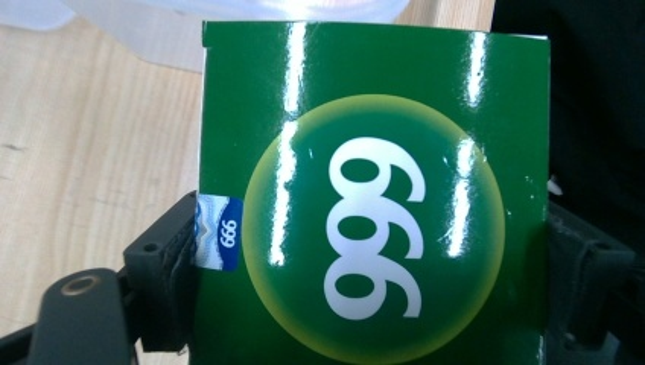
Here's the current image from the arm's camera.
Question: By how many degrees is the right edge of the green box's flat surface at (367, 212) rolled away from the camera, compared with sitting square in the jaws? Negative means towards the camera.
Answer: -1

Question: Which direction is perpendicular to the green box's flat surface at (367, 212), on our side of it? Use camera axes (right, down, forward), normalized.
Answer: [-0.02, -0.02, -1.00]

